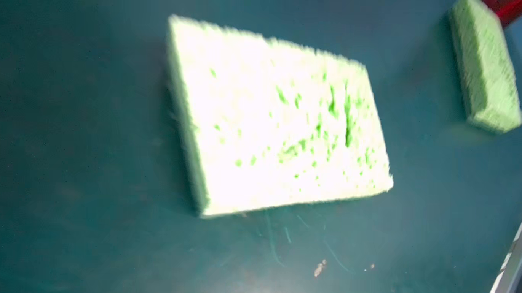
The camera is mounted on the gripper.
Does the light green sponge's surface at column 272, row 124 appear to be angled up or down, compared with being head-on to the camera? up
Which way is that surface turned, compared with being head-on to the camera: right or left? right
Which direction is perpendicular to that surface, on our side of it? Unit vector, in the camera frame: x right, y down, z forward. [0.51, -0.39, -0.77]
